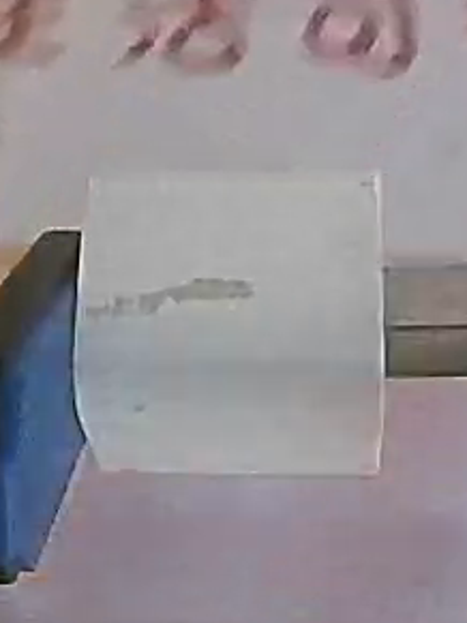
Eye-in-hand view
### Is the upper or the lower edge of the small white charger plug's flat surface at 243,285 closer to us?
lower

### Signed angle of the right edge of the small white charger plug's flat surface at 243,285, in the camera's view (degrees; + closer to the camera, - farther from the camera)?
2

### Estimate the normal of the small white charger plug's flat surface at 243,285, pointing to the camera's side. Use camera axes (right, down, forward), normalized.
x=-0.03, y=-0.44, z=-0.90

